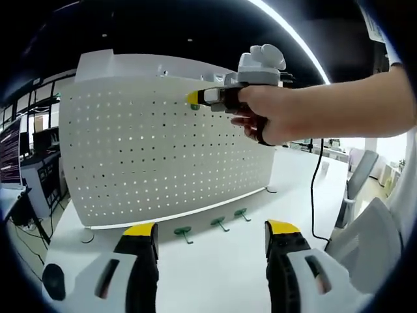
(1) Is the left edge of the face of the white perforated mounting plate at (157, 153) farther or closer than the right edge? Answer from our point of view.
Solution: Closer
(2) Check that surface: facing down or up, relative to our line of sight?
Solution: Down
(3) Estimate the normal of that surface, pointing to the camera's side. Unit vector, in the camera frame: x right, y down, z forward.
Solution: x=0.51, y=0.22, z=-0.83
